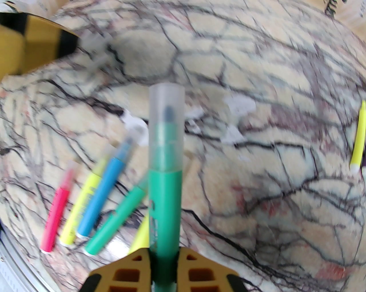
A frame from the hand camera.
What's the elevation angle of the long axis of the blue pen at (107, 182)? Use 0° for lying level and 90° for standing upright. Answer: 4°.
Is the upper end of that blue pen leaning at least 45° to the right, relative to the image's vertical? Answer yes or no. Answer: No.
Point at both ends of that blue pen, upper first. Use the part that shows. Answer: (138, 125) and (79, 238)
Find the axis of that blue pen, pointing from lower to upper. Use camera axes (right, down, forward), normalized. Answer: [0.43, -0.86, 0.27]
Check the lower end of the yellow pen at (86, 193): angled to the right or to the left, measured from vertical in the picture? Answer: Left.
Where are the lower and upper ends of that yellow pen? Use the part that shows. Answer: (62, 245) and (114, 142)
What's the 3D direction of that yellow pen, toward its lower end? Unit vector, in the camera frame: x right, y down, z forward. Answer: [-0.45, 0.86, -0.24]
